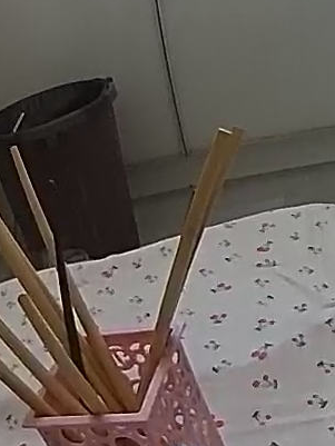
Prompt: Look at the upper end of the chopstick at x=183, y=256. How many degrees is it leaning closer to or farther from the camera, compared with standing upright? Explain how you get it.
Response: Ends: upper x=230, y=126; lower x=144, y=389
Axis, lower to upper (right, down, forward): [0.32, -0.93, -0.20]
Up: [-0.27, -0.86, -0.43]
Result: Farther by 12 degrees.

